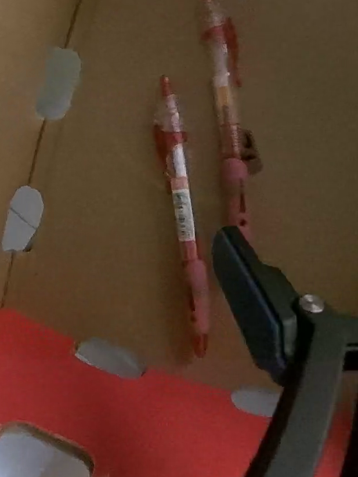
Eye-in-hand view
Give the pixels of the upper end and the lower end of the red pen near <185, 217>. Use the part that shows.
<158, 77> and <204, 356>

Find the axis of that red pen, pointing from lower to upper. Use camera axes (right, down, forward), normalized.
[-0.17, -0.97, -0.19]

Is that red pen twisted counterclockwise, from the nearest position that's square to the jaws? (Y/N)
Y

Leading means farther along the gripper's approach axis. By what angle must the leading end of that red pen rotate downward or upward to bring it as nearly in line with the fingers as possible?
Turn it 67° down

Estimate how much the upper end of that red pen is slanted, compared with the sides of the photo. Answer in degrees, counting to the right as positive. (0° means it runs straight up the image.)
-10

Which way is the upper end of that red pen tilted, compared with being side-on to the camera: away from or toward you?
Toward

